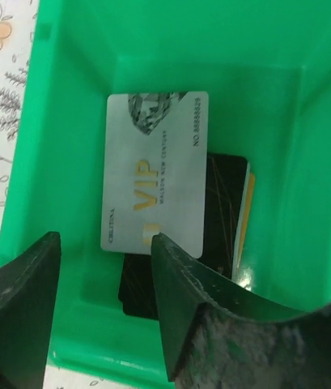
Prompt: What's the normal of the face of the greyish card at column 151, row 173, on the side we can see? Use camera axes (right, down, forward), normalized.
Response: [-0.10, -0.04, -0.99]

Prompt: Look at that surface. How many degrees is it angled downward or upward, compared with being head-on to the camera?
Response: Up by 6 degrees.

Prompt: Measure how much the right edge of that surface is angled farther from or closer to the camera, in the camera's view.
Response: Closer by 8 degrees.

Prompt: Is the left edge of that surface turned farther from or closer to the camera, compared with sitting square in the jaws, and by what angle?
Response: Farther by 15 degrees.

